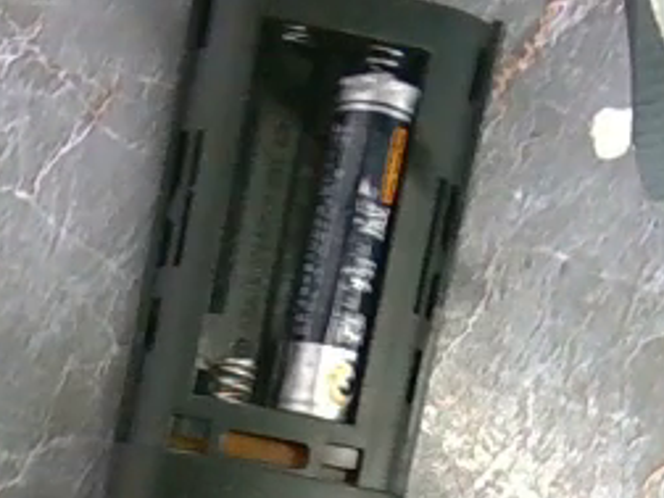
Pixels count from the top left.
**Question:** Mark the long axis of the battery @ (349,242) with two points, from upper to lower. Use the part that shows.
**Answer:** (389,48) and (314,415)

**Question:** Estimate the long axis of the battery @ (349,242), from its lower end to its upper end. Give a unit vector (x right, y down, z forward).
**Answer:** [0.19, -0.95, 0.24]

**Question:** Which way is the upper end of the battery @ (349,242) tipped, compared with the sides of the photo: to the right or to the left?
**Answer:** Right

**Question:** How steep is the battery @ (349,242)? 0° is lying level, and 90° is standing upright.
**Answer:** 2°

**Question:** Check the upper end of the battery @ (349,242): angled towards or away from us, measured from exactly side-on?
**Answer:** Away

